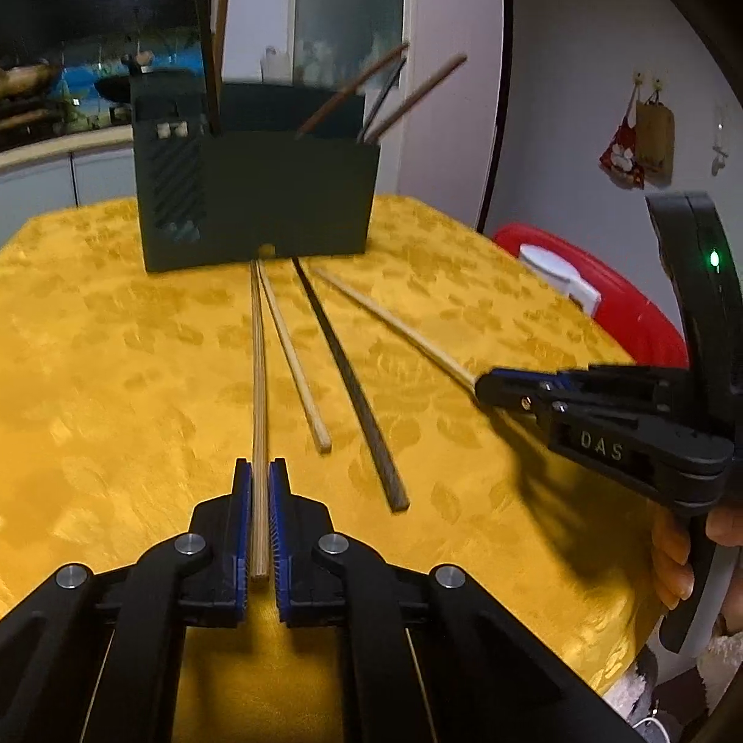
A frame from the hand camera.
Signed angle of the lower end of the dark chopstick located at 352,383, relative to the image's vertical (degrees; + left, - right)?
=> -23
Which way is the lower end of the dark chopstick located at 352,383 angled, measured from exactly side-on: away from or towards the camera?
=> Towards
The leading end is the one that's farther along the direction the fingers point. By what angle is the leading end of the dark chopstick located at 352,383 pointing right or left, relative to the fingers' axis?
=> Left by 6 degrees
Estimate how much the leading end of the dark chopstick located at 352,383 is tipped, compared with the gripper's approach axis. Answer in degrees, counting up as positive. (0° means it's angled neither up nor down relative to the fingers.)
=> 25
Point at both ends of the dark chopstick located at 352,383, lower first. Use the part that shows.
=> 402,511 and 293,258
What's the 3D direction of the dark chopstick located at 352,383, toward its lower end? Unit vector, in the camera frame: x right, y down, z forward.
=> (0.33, 0.63, -0.70)
